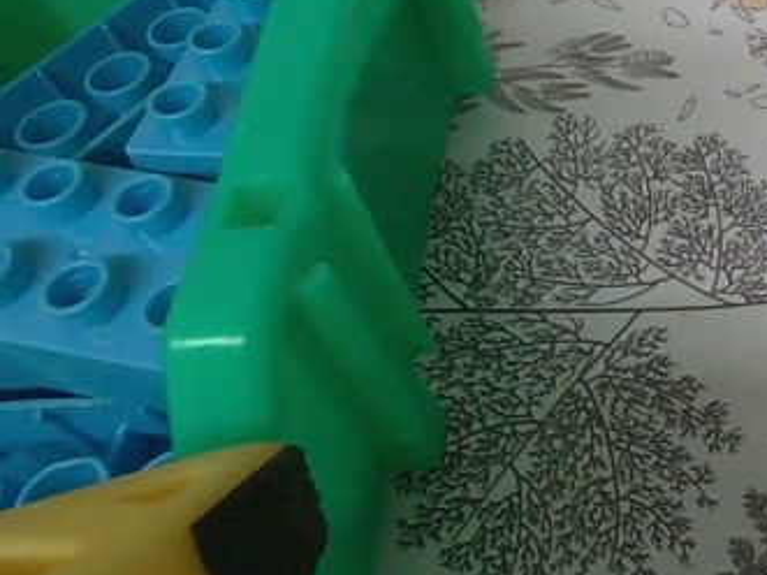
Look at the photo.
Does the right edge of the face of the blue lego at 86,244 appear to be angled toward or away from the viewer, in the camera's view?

Toward

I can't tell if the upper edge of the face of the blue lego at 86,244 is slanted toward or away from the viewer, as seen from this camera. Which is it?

Away

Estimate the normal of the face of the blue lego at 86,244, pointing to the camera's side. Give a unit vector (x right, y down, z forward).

[-0.32, -0.48, -0.82]

